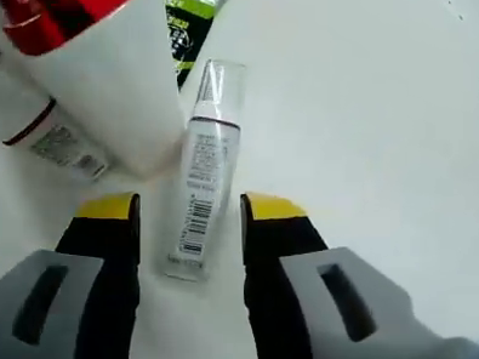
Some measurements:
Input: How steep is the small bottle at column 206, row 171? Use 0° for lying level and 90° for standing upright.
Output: 2 degrees.
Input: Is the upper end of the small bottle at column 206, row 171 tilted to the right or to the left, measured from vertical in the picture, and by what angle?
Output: 11 degrees right.
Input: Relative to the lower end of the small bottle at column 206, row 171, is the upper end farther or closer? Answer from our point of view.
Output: Farther.
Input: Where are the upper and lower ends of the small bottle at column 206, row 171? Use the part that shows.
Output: column 226, row 61 and column 182, row 278
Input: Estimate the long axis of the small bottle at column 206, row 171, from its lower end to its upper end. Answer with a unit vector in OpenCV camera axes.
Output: x=0.14, y=-0.97, z=0.22
